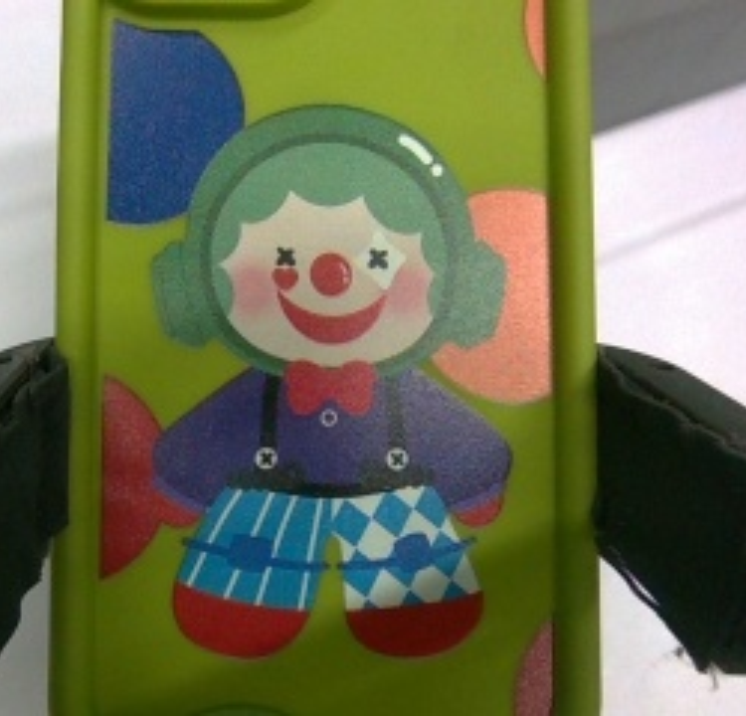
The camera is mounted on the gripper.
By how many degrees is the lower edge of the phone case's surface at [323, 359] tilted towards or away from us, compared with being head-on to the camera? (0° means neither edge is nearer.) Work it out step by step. Normal (right, down, forward): [0.15, -0.09, -0.98]
Result: towards by 5 degrees
